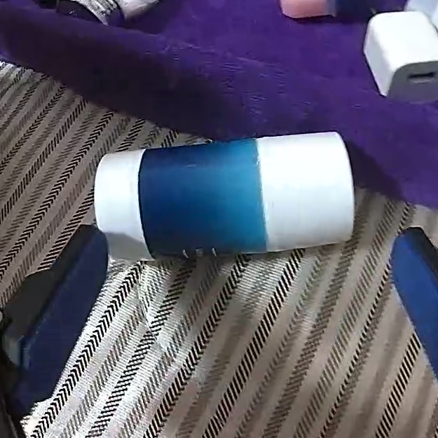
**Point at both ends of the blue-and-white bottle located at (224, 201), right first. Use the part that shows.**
(354, 185) and (94, 211)

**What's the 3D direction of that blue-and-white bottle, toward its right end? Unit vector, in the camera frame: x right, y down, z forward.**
x=0.99, y=-0.10, z=-0.08

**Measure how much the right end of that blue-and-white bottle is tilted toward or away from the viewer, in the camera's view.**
toward by 4 deg

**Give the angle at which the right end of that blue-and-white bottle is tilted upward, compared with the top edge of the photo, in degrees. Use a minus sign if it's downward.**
6

